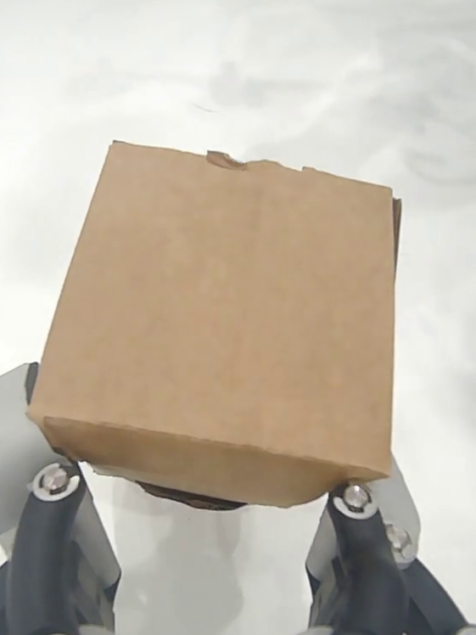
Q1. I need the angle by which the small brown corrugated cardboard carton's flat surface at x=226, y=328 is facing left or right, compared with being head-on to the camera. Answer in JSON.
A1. {"direction": "right", "degrees": 5}

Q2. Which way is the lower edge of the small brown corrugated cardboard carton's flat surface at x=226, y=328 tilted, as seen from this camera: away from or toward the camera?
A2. Toward

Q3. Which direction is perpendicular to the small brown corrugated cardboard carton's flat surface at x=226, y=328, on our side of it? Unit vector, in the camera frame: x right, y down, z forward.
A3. x=0.10, y=-0.55, z=-0.83

